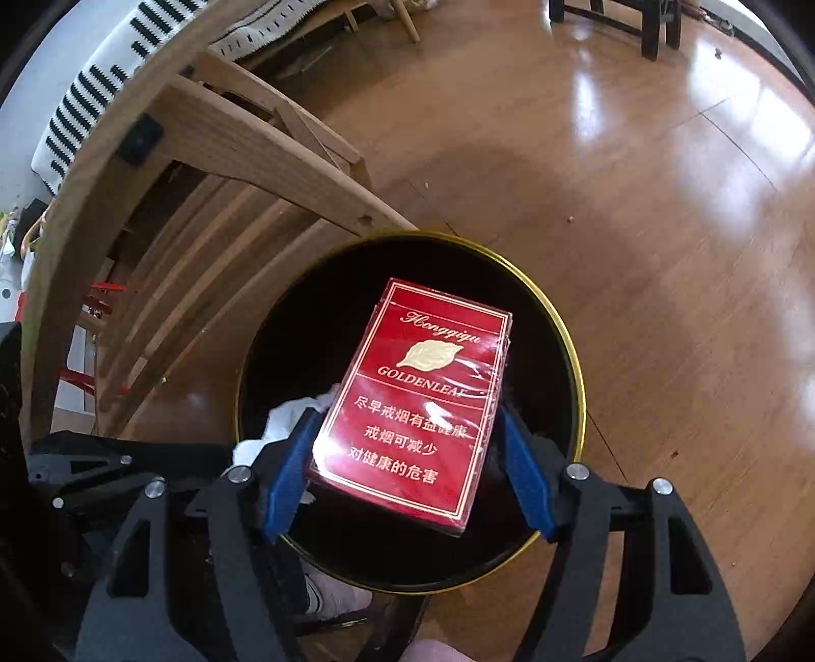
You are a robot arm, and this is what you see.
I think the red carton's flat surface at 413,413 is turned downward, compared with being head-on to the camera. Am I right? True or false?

false

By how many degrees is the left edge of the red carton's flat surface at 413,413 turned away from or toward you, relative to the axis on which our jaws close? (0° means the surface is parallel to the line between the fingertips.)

0°

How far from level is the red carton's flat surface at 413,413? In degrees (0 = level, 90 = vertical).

25°

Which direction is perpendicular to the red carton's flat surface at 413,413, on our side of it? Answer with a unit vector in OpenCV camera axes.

[0.00, -0.55, -0.83]

